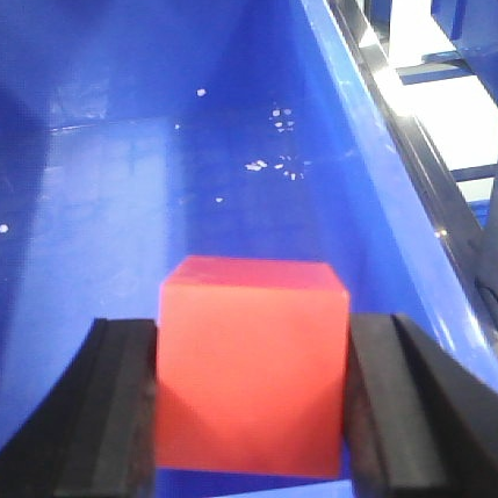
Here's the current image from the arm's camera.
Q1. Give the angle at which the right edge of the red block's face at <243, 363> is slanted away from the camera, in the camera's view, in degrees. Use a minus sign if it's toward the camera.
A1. -2

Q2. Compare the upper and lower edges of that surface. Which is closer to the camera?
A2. the upper edge

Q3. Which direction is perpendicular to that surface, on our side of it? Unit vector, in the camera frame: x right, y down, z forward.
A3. (-0.02, 0.22, -0.97)

